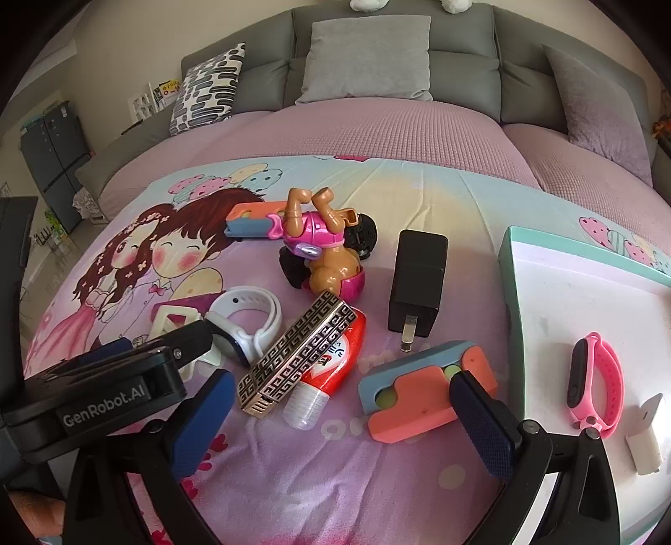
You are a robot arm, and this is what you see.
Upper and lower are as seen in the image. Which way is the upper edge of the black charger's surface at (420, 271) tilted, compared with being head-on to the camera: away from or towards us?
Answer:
away
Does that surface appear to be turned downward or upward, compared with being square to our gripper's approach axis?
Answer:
up
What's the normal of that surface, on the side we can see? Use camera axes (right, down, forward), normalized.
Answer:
(-0.15, -0.56, -0.82)
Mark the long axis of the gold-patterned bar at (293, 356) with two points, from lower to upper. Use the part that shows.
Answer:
(241, 409) and (344, 302)
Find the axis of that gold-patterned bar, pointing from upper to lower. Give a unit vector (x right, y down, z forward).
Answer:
(-0.69, 0.71, -0.15)
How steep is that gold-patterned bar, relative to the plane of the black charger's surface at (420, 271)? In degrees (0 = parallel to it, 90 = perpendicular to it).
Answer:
10°
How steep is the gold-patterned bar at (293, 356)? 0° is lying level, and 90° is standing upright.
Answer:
15°
